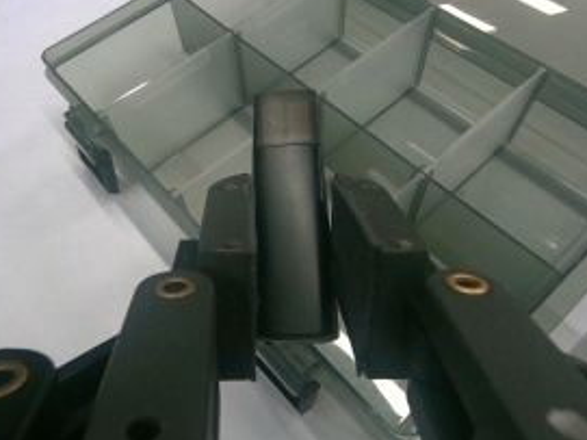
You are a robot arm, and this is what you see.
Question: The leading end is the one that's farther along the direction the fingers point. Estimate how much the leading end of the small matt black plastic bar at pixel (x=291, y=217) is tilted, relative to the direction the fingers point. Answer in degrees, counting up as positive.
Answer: 49

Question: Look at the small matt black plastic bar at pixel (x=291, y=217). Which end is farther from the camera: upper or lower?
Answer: Upper.

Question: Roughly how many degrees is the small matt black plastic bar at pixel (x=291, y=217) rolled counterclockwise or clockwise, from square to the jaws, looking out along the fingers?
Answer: Counterclockwise by 2°.

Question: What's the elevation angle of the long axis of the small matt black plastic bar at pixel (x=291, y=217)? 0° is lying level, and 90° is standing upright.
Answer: 6°.

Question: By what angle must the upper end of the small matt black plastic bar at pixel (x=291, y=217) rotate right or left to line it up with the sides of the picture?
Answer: Turn it right by 3°.

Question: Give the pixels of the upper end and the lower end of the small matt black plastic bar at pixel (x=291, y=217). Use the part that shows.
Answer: (x=284, y=92) and (x=298, y=341)

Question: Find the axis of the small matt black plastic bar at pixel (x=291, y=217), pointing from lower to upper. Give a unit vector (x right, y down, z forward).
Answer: (-0.05, -0.92, 0.40)

